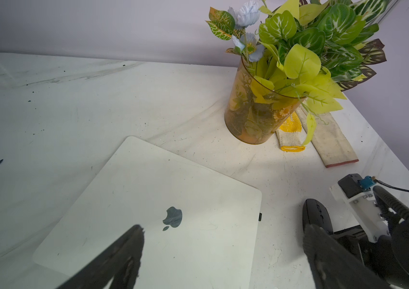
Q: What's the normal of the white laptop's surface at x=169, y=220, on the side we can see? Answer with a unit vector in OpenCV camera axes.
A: [0.14, -0.53, -0.84]
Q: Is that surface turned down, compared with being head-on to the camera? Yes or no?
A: no
